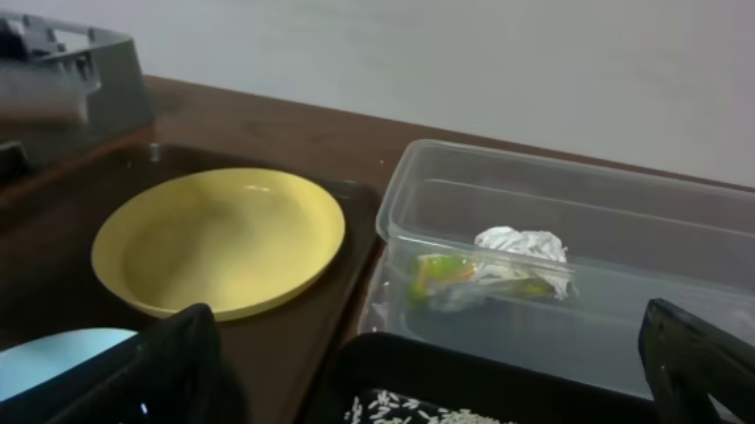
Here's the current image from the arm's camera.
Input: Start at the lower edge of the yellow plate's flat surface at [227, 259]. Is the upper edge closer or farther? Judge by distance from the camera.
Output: farther
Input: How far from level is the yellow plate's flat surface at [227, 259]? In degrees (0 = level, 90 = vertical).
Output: 1°
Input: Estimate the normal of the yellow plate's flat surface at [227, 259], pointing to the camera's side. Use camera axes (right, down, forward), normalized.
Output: x=0.07, y=-0.81, z=-0.58
